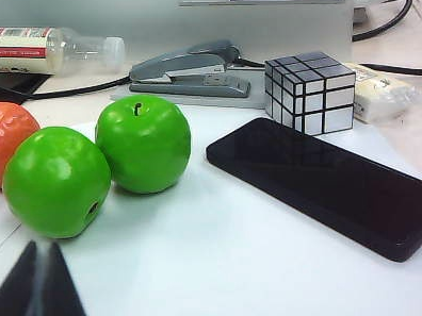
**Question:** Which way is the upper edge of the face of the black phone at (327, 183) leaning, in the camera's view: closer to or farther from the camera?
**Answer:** farther

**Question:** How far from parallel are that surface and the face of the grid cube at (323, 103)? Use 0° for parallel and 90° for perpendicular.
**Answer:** 89 degrees

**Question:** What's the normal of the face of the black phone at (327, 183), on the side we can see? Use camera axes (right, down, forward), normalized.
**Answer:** [-0.04, -0.82, -0.58]

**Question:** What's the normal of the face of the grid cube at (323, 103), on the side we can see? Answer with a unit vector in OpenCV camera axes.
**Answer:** [0.33, 0.51, -0.79]

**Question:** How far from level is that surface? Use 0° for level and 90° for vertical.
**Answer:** 88 degrees

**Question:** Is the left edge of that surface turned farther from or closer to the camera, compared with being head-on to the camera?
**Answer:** closer

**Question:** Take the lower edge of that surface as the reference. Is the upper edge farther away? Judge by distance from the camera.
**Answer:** no

